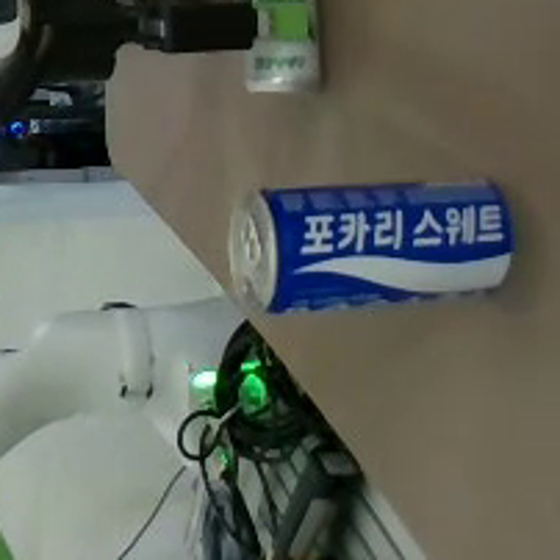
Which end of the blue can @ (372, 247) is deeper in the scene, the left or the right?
the right end
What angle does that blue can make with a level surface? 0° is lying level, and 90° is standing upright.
88 degrees
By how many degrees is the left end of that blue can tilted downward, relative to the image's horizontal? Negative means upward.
5
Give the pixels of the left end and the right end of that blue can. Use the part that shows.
(233, 259) and (510, 234)
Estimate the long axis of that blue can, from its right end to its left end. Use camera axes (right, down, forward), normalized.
[-0.92, 0.08, -0.38]
